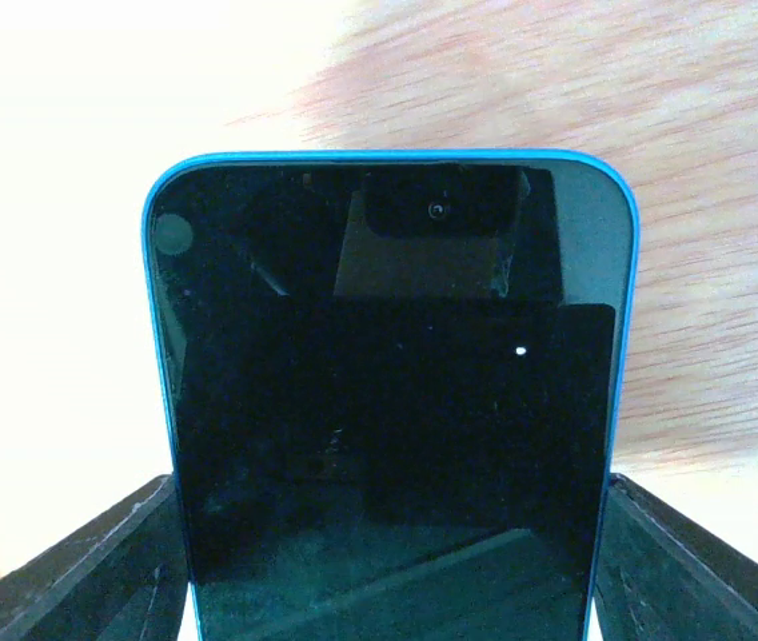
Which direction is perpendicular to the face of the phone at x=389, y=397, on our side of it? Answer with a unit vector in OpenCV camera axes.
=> (-0.05, 0.21, -0.98)
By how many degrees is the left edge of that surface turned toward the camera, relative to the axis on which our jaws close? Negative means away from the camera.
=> -2
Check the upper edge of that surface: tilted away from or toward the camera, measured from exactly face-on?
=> toward
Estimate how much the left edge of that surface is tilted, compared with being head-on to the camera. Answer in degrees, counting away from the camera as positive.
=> 2
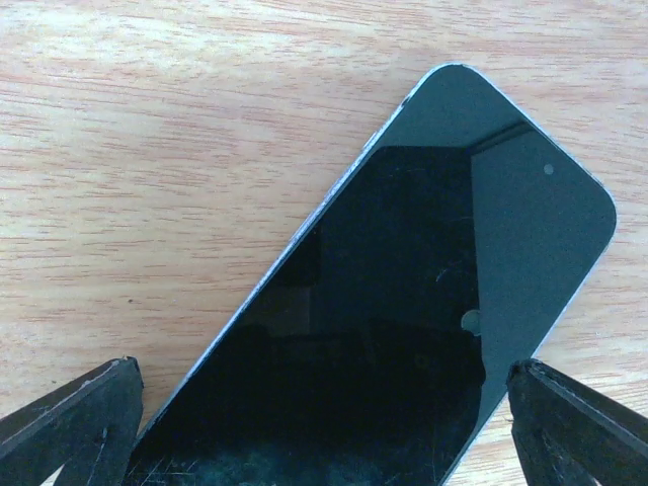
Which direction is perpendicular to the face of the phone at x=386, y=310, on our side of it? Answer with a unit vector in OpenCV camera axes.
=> (0.15, -0.02, -0.99)
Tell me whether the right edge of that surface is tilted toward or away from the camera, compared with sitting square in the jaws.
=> away
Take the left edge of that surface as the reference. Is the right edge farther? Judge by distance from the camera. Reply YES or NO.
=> YES
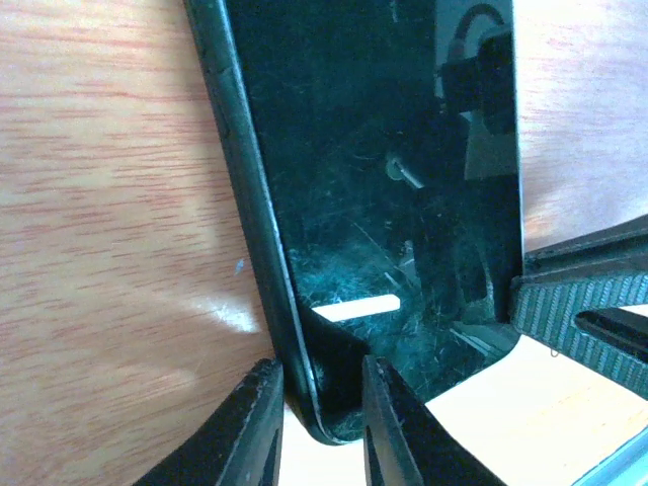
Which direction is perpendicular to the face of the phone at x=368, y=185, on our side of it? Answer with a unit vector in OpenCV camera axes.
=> (0.47, 0.19, -0.86)
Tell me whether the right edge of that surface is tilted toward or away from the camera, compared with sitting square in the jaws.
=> away
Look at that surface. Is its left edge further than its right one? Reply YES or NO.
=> NO
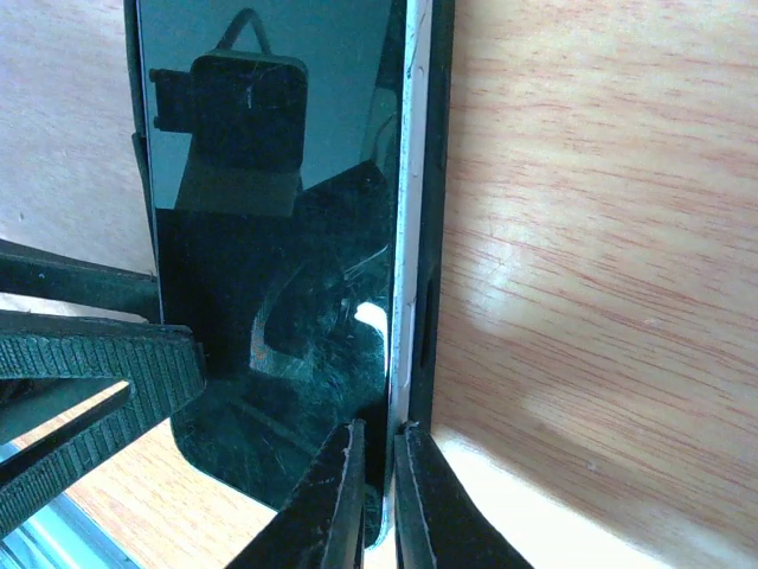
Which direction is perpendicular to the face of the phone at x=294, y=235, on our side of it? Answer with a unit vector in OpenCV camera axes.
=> (-0.46, 0.20, -0.86)
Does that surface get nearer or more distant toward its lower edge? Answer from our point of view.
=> more distant
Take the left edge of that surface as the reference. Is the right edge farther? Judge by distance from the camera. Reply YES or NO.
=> NO
